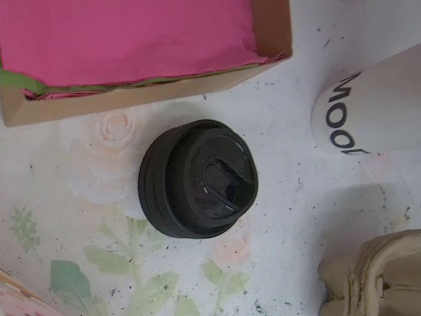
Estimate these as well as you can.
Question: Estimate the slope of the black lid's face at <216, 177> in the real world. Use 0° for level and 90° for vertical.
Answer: 1 degree

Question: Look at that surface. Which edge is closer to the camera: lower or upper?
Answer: lower

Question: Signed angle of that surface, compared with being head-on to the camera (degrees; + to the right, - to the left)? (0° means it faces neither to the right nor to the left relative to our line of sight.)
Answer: 42

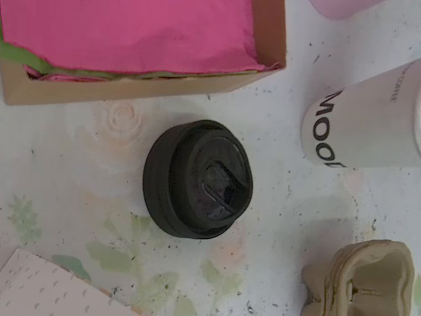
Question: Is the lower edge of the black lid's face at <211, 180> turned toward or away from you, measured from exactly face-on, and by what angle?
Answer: 7 degrees toward

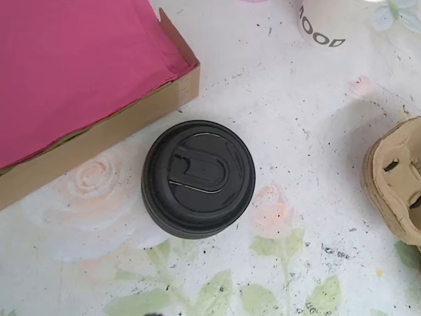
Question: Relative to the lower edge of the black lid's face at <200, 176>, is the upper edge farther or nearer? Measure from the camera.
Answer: farther

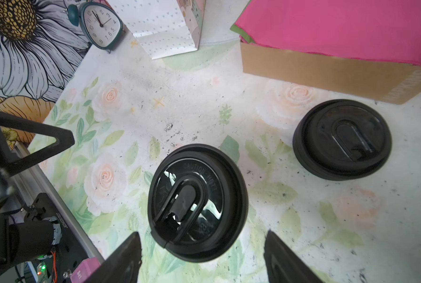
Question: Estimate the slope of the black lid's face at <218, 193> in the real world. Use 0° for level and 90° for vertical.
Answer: 10 degrees

